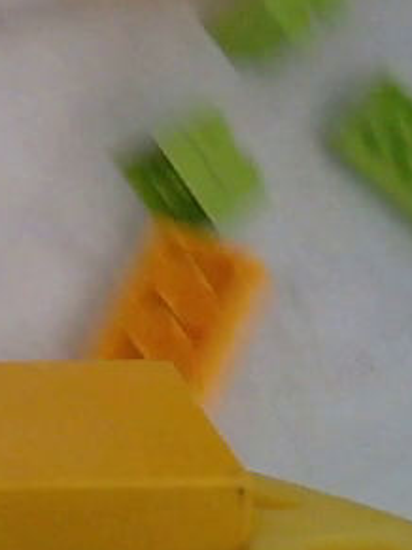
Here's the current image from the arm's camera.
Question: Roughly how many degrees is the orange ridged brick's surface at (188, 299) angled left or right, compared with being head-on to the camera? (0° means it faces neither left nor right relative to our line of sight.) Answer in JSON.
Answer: {"direction": "left", "degrees": 11}

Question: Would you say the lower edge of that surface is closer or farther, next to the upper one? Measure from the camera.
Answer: Closer

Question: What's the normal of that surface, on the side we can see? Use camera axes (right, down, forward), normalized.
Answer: x=-0.16, y=-0.31, z=-0.94

